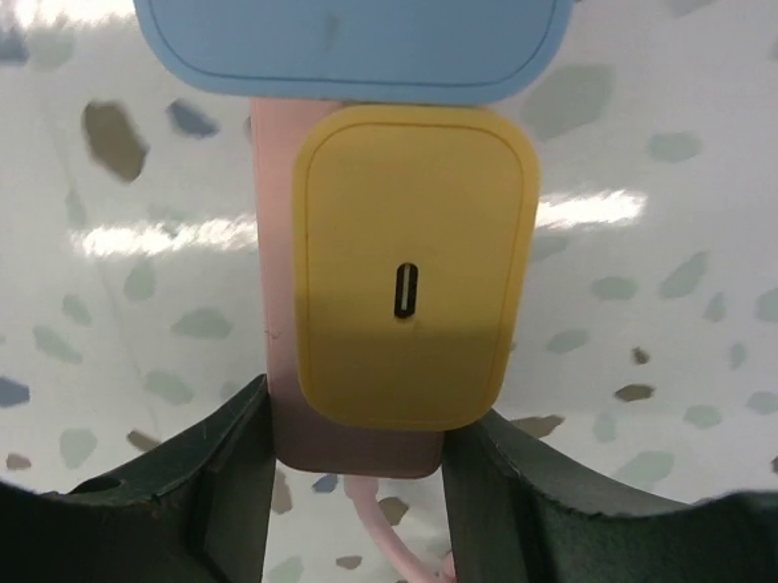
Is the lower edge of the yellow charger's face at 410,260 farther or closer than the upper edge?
Farther.
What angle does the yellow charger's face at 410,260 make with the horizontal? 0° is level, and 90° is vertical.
3°.
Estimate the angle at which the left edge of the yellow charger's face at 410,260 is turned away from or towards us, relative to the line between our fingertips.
Away by 4°.
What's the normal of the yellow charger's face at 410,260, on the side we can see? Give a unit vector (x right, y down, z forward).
[-0.02, 0.37, -0.93]
